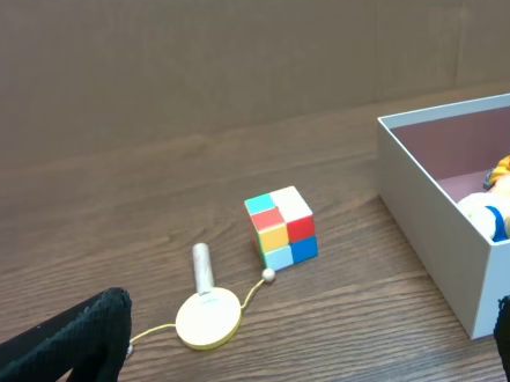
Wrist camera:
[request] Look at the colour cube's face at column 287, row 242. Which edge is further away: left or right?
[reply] right
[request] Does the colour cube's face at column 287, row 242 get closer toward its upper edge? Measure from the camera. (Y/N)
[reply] Y
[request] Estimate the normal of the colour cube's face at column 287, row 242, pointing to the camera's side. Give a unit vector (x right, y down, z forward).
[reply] x=0.25, y=0.52, z=-0.82
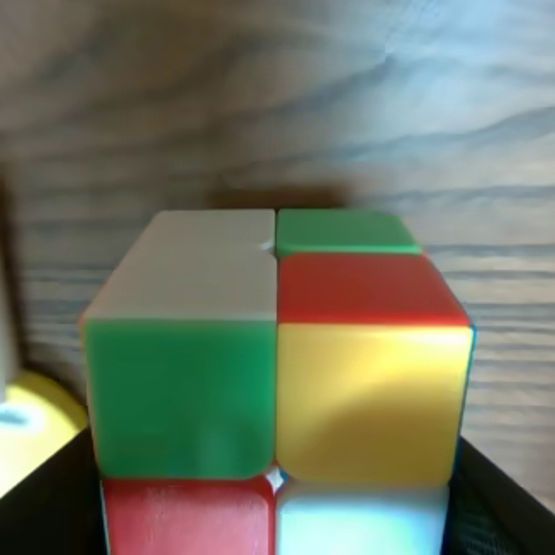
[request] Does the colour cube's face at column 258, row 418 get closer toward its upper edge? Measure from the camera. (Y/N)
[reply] Y
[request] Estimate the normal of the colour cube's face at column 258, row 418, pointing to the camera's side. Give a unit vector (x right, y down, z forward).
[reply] x=-0.01, y=0.38, z=-0.93
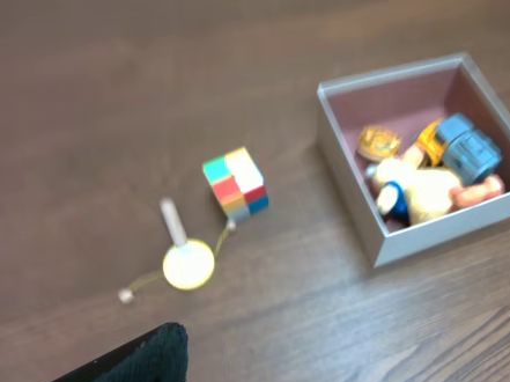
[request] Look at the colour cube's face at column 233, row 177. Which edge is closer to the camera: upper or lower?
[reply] lower
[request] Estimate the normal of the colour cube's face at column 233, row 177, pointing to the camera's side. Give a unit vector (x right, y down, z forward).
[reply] x=-0.14, y=-0.50, z=-0.85
